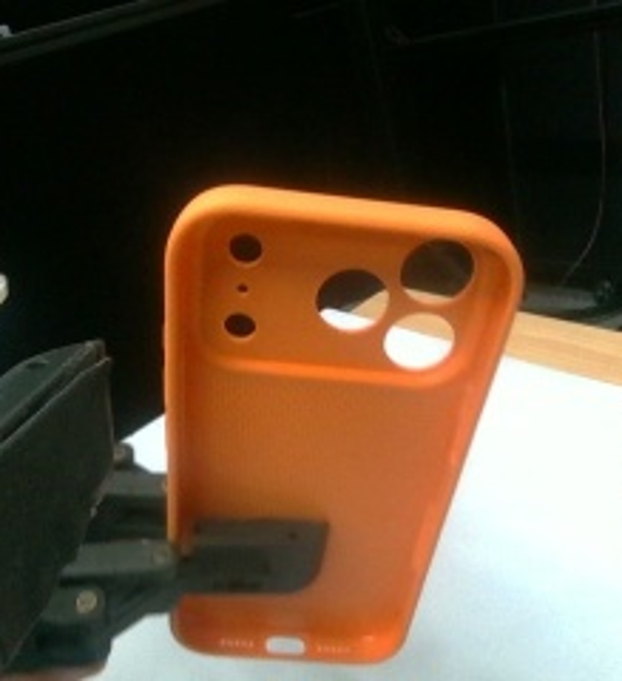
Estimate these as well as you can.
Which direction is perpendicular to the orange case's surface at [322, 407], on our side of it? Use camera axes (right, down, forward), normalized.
(-0.01, 0.50, -0.87)
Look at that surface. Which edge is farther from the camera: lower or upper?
lower
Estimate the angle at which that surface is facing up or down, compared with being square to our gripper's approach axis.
12° down
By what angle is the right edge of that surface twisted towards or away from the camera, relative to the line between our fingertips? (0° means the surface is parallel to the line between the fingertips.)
1° towards
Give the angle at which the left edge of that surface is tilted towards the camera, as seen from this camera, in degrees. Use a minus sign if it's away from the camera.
0
